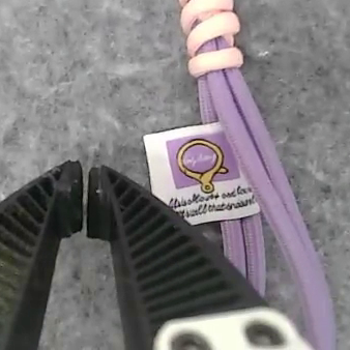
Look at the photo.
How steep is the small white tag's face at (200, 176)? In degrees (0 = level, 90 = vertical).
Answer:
4°
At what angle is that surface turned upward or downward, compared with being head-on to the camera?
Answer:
down by 3°
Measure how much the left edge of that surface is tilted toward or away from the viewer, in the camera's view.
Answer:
toward by 13°
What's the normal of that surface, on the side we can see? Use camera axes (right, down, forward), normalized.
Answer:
x=0.17, y=0.04, z=-0.98
